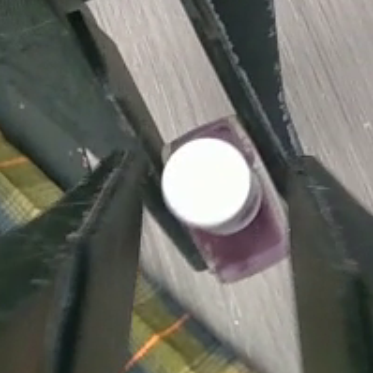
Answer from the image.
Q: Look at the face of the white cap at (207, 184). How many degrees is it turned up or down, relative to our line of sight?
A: up by 4 deg
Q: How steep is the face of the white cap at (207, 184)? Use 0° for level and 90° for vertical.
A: 4 deg
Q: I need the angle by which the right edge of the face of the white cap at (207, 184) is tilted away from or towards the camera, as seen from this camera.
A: towards the camera by 5 deg
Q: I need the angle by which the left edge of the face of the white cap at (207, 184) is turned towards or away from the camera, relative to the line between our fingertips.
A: away from the camera by 4 deg
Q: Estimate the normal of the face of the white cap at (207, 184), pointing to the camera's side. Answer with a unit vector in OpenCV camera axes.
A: x=-0.12, y=-0.07, z=-0.99
